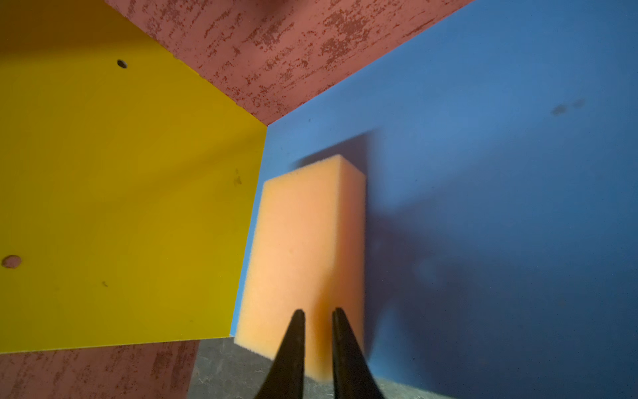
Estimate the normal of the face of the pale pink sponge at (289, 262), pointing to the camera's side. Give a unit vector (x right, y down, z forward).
x=-0.62, y=-0.35, z=-0.70
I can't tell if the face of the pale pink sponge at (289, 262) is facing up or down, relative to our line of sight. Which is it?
up
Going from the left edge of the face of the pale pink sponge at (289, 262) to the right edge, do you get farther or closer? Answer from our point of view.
closer
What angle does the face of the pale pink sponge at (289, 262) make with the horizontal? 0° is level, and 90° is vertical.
1°
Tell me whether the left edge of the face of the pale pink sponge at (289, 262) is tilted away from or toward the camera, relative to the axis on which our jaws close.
away
